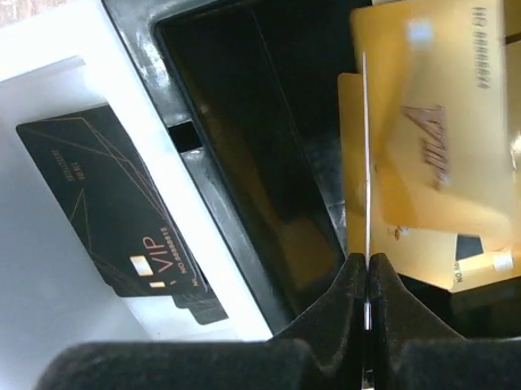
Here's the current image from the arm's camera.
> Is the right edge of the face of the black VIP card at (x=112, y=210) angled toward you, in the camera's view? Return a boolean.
true
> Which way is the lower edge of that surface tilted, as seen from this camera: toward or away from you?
away
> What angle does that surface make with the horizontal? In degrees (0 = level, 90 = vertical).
8°
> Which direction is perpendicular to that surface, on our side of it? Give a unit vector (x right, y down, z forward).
x=-0.32, y=0.45, z=-0.83
